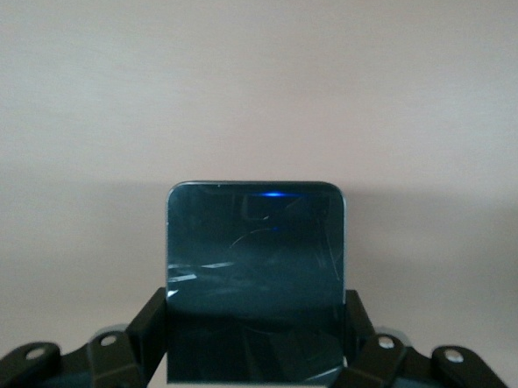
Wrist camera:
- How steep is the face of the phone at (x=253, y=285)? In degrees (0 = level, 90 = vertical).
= 8 degrees.
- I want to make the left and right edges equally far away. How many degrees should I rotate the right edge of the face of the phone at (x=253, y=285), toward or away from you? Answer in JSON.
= {"turn": "away", "degrees": 3}
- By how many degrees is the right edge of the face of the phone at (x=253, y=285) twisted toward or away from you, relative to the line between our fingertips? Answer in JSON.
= {"direction": "away", "degrees": 1}
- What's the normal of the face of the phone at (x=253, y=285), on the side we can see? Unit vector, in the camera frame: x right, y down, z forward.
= [-0.04, -0.01, -1.00]
